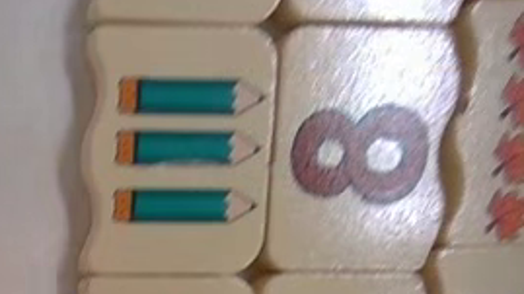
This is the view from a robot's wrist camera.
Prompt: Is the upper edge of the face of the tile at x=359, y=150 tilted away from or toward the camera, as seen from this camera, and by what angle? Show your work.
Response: Normal (right, down, forward): (0.43, -0.10, -0.90)
Result: 6 degrees away from the camera.

